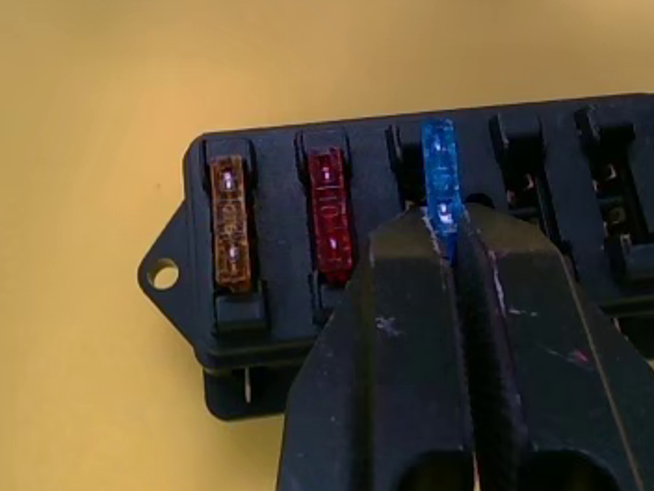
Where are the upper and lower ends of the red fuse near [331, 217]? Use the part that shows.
[324, 148] and [337, 286]

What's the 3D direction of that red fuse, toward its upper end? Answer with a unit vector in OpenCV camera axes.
[-0.09, -0.95, 0.30]

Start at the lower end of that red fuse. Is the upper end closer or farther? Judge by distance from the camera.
farther

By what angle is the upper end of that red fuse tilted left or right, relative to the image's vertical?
6° left

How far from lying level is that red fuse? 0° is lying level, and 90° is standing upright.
1°

